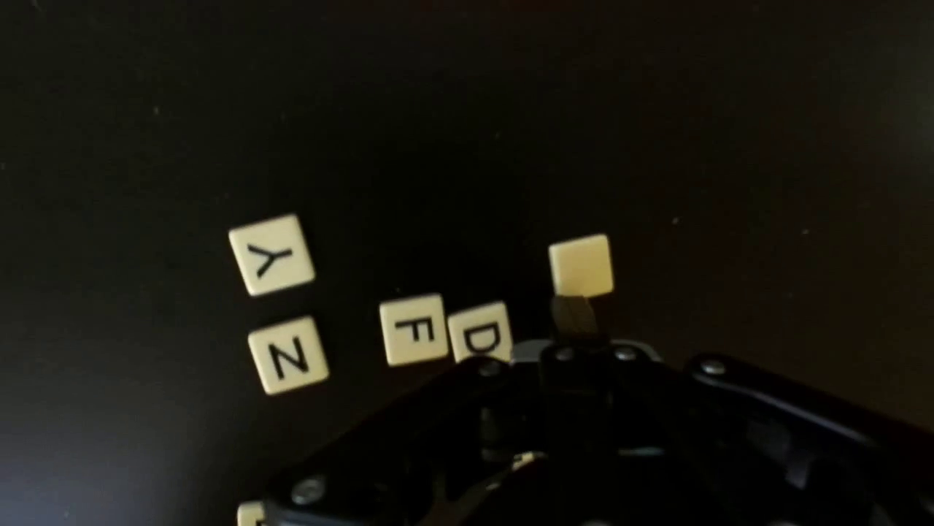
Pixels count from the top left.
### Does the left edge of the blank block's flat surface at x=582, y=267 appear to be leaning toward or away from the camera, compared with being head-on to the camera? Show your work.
Normal (right, down, forward): [0.18, 0.21, -0.96]
Result: toward

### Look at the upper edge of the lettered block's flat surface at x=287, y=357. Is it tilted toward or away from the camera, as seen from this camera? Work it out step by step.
Normal (right, down, forward): [0.20, 0.21, -0.96]
Result: toward

